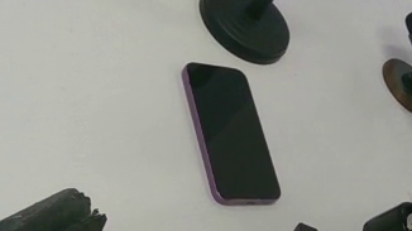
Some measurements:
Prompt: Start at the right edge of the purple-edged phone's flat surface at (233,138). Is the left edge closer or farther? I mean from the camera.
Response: closer

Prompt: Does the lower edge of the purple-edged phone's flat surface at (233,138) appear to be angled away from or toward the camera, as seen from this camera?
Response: toward the camera

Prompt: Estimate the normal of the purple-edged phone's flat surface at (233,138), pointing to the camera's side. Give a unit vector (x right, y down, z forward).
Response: (0.48, -0.52, -0.71)

